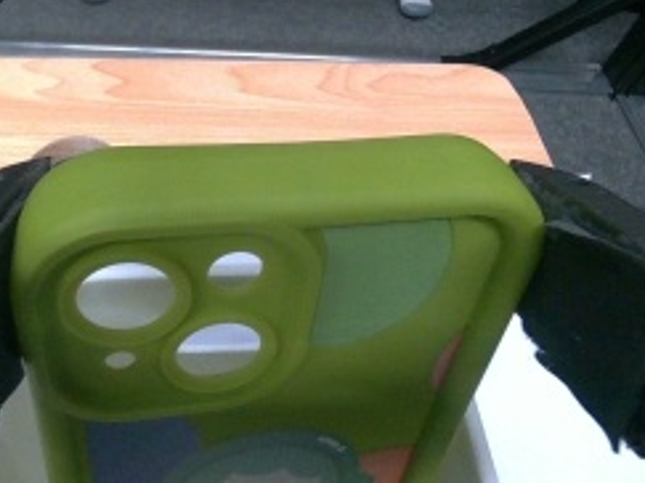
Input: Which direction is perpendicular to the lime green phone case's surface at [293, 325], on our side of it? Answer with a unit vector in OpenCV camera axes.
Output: x=0.27, y=0.60, z=-0.75
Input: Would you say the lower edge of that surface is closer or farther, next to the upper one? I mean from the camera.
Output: Farther
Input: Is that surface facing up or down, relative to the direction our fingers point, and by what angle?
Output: 12° down
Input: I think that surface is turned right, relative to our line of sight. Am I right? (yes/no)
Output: Yes
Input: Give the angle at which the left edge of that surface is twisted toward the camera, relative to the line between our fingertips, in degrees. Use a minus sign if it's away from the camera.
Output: 7
